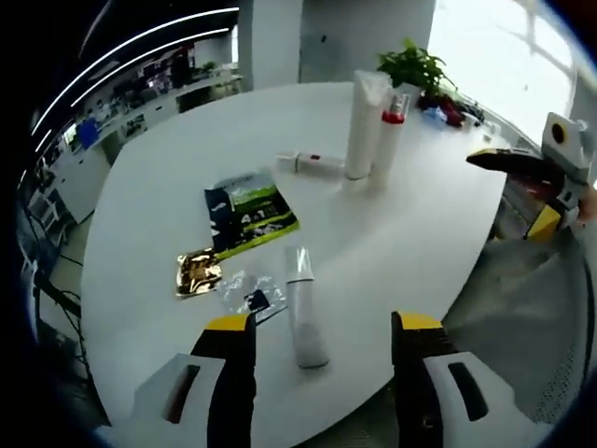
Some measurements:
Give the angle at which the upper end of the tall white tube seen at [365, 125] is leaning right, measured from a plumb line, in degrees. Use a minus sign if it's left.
0
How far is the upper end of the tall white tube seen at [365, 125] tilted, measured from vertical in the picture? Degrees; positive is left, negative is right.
-10
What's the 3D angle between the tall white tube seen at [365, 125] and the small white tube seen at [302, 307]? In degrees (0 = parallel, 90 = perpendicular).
90°
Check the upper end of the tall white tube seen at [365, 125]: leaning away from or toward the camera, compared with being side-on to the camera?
Toward
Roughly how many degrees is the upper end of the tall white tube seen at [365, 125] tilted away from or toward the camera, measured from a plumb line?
4° away
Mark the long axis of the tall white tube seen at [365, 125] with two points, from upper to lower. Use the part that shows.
[374, 71] and [354, 180]
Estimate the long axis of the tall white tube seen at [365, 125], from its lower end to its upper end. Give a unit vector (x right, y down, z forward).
x=-0.01, y=-0.69, z=-0.72
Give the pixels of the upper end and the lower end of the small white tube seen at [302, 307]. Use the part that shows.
[295, 246] and [310, 367]
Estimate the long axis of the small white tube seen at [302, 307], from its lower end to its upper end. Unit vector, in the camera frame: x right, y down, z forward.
x=-0.08, y=-0.72, z=0.69
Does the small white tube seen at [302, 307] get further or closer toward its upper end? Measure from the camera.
Further
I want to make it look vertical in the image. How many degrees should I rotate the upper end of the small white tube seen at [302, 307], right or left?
Turn it 7° right
